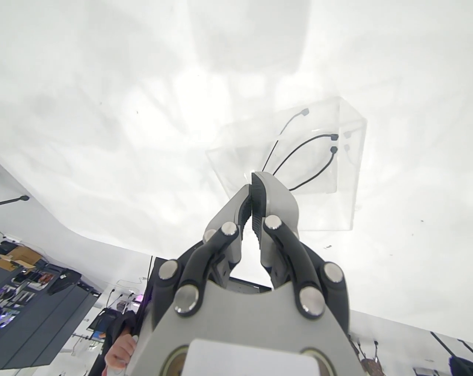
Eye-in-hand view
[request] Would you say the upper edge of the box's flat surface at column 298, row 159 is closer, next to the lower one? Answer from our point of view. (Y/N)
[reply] Y
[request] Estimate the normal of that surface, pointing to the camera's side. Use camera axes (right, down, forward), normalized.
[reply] (-0.23, 0.66, -0.72)
